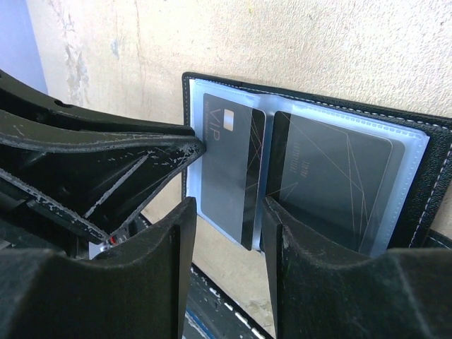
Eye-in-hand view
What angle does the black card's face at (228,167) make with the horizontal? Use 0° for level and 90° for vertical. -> 2°.
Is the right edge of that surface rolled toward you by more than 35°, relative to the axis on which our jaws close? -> Yes.
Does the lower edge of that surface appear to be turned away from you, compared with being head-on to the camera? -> Yes.
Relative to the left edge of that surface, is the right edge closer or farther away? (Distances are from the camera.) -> Closer.
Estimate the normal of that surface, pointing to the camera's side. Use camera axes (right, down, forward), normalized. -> x=-0.76, y=0.25, z=-0.60
